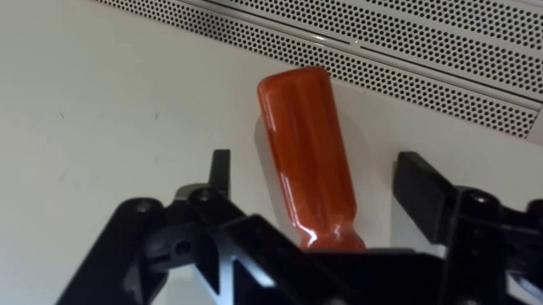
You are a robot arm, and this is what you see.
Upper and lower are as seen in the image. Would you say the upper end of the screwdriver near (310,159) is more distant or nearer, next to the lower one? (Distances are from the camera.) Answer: Nearer.
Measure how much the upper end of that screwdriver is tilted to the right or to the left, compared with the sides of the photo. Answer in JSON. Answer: {"direction": "left", "degrees": 12}
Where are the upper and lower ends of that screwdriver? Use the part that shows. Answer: (290,70) and (331,255)
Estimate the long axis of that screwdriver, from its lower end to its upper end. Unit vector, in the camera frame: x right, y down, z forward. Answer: (-0.22, -0.95, -0.20)
